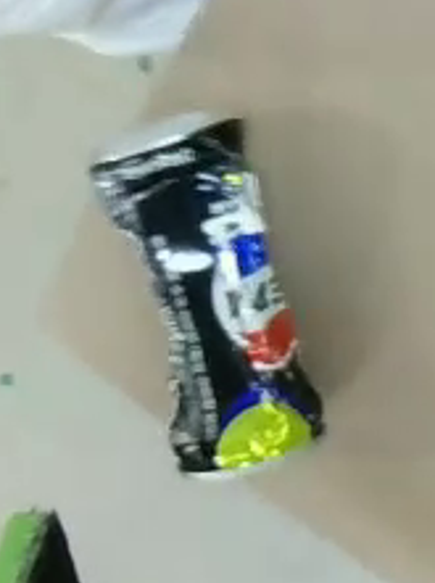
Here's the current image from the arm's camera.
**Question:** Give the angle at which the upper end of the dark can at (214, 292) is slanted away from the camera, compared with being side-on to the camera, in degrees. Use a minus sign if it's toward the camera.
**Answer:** -8

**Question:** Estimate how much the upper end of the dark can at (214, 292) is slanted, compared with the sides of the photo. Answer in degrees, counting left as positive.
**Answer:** 17

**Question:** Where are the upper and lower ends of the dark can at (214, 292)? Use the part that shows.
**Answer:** (164, 120) and (266, 464)

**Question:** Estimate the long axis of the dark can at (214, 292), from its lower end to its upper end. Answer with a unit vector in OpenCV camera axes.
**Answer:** [-0.28, -0.95, -0.13]

